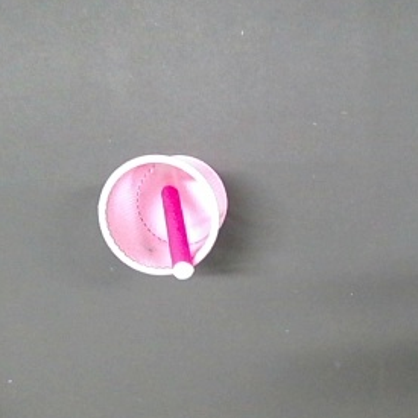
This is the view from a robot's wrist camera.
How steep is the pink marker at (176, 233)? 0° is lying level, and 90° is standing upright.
54°

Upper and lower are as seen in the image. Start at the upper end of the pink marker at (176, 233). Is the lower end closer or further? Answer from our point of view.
Closer

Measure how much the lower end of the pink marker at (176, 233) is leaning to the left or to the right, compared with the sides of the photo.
10° right

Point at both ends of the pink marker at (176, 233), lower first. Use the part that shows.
(184, 279) and (168, 185)

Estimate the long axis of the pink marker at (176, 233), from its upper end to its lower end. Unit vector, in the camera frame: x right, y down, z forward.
[0.14, 0.63, -0.77]

